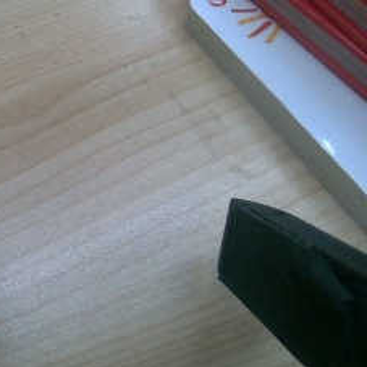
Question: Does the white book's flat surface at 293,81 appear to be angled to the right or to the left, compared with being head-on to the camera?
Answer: to the right

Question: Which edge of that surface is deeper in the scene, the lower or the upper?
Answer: the upper edge

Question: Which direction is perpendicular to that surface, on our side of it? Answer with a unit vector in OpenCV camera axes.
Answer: [0.22, -0.41, -0.88]

